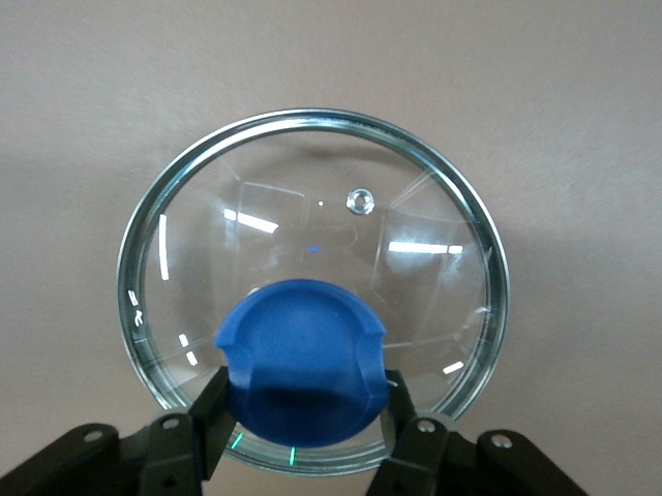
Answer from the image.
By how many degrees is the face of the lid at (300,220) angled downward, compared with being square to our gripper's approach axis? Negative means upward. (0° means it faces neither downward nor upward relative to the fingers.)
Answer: 2
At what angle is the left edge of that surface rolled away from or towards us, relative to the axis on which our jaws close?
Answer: towards us by 2°
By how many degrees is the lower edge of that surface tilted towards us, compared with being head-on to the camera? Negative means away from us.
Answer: -3
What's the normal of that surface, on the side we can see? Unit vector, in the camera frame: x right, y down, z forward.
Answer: x=0.02, y=0.11, z=-0.99
